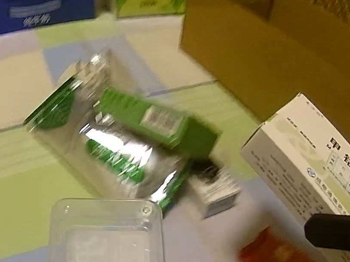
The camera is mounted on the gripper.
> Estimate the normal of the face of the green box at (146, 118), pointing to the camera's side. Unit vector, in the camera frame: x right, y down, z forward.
x=-0.47, y=-0.31, z=-0.83
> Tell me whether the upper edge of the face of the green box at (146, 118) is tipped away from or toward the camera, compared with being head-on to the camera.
away
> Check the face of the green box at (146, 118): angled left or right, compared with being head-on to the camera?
left
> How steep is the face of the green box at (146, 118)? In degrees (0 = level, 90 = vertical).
46 degrees
